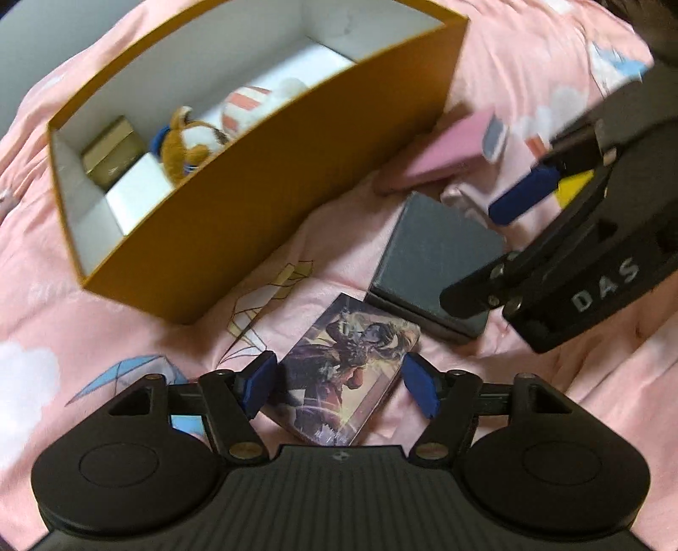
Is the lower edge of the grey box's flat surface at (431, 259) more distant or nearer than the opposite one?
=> nearer
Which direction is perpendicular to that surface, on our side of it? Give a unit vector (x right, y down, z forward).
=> (0.03, -0.35, -0.93)
